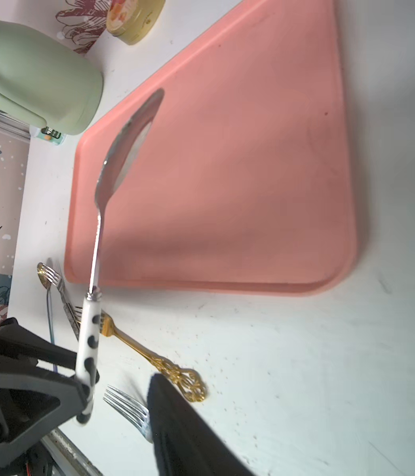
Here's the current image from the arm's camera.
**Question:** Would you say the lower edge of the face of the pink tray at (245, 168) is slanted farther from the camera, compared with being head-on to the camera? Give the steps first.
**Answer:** Normal (right, down, forward): [-0.53, -0.18, -0.83]
Result: no

